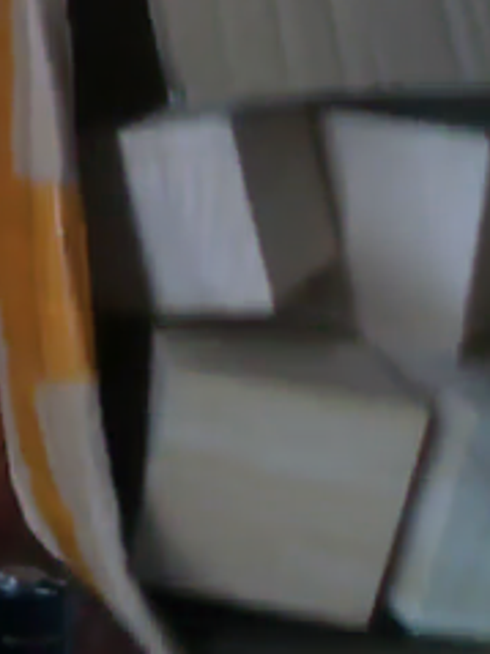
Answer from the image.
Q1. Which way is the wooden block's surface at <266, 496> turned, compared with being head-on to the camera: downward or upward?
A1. Down.

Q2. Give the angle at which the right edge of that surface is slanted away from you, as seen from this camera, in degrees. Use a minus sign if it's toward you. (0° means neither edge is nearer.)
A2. 6

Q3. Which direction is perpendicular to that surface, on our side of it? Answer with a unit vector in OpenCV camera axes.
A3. [0.09, 0.29, -0.95]

